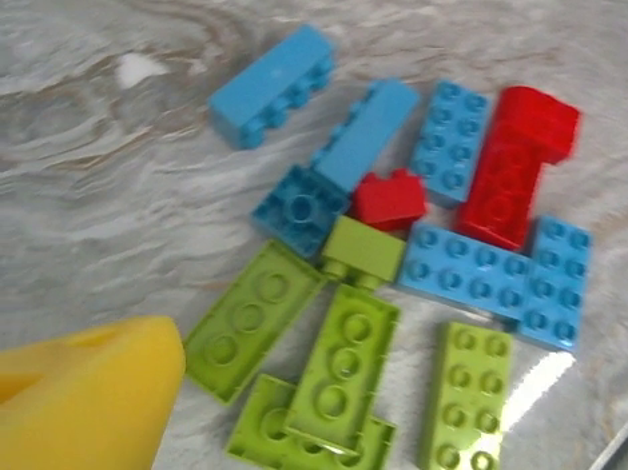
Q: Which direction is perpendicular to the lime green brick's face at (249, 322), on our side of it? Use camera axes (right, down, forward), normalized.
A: x=0.11, y=-0.18, z=-0.98
